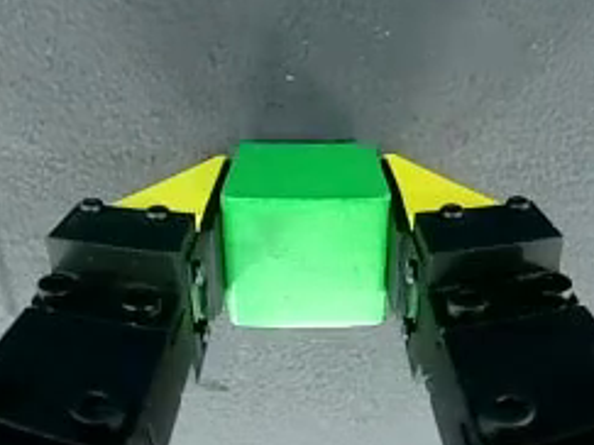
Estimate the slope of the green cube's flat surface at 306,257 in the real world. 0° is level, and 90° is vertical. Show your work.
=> Normal (right, down, forward): [-0.01, 0.55, -0.84]
Up: [-0.03, 0.49, -0.87]
Result: 4°.
